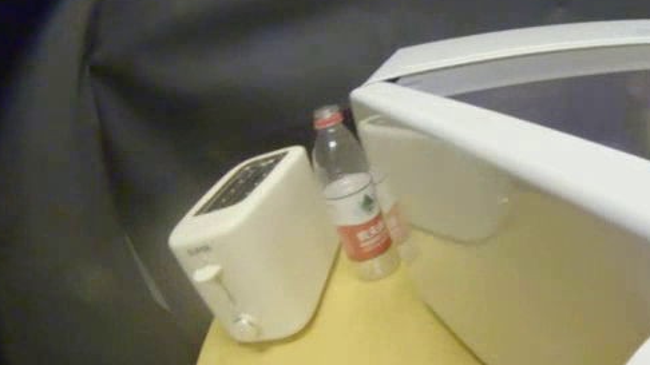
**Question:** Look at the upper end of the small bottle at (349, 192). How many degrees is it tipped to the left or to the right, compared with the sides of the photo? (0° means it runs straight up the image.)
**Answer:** left by 19°

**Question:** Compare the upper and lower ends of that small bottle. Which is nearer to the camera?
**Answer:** upper

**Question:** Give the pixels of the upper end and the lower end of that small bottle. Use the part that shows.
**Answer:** (324, 106) and (382, 277)

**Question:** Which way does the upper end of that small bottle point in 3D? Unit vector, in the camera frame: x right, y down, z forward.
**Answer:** x=-0.32, y=-0.94, z=-0.13

